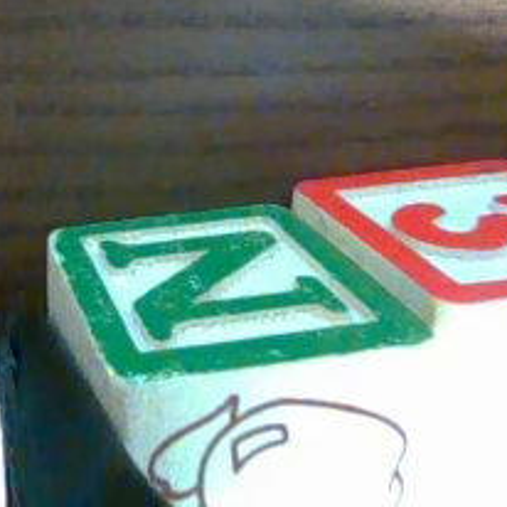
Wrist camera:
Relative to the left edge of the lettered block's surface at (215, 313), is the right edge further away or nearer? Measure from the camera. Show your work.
Normal (right, down, forward): x=0.09, y=-0.86, z=-0.51
Result: Further away
